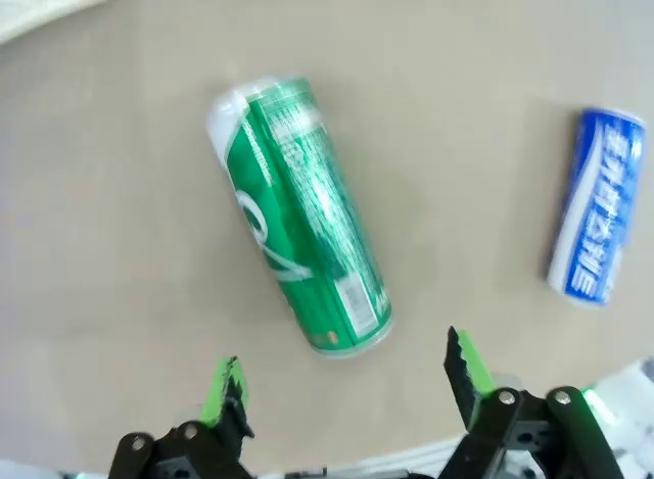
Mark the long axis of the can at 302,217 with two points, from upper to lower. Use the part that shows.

247,82 and 358,352

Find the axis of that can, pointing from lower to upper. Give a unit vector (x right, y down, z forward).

x=-0.35, y=-0.88, z=-0.31

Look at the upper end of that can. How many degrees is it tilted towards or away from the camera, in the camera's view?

Towards the camera by 16°

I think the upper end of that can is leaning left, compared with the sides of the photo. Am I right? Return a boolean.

True

